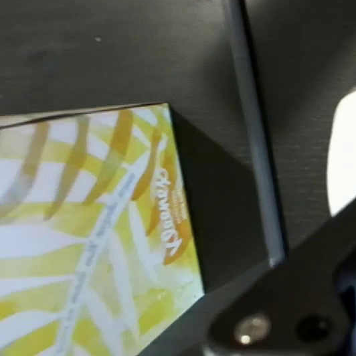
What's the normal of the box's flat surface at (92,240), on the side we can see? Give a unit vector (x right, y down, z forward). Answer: (0.84, -0.06, -0.54)
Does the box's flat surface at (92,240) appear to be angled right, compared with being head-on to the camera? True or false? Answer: true
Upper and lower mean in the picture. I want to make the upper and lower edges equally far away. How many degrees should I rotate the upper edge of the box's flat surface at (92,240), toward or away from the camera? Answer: turn it 2° toward the camera
